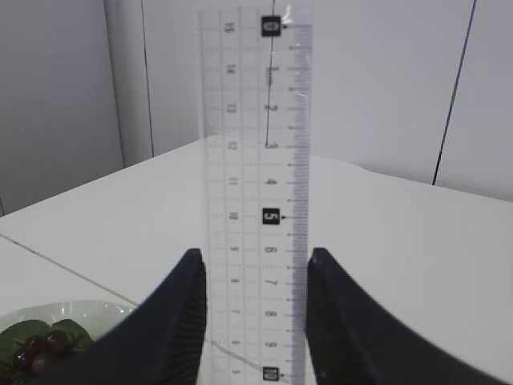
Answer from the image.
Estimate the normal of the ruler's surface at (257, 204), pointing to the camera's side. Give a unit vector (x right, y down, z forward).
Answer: [-0.15, 0.23, -0.96]
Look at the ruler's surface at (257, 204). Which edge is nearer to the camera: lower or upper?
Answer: The upper edge
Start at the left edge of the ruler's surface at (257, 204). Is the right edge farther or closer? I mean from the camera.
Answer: Closer
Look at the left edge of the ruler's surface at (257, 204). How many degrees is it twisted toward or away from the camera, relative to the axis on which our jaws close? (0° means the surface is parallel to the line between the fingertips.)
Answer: Away from the camera by 10 degrees
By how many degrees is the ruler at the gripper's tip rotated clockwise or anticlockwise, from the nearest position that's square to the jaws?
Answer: 0 degrees
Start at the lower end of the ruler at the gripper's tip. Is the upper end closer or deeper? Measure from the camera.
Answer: Closer
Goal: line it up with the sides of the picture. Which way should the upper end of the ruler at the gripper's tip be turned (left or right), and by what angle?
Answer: 0 degrees
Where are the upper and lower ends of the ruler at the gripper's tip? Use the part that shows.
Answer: (254, 5) and (256, 384)
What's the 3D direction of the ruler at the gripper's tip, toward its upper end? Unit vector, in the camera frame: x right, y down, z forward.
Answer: [0.00, -0.97, -0.23]
